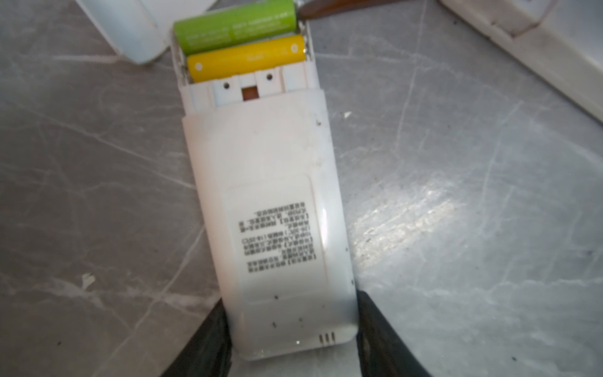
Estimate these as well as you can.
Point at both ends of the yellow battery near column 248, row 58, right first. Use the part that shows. column 304, row 46 and column 189, row 71
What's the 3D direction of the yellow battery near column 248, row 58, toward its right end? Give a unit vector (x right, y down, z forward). (0.98, -0.20, 0.04)
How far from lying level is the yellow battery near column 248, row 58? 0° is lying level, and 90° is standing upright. 2°.
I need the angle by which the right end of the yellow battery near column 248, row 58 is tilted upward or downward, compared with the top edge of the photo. 12° up.
